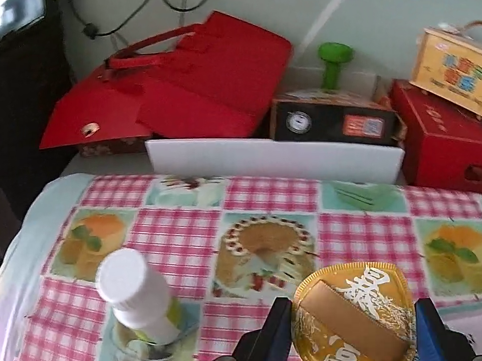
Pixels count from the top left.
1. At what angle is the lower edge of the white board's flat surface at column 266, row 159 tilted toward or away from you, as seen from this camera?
away from me by 24 deg
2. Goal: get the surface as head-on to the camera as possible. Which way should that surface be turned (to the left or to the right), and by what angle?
turn it to the right by 10 deg
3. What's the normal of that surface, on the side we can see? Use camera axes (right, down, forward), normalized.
(-0.22, 0.46, -0.86)
